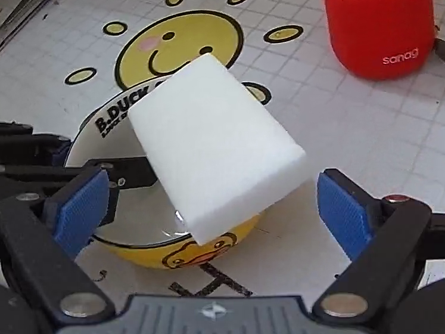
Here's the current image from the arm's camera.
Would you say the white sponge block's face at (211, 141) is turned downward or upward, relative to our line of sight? Up
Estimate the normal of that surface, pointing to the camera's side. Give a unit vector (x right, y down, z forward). [-0.41, -0.54, -0.73]
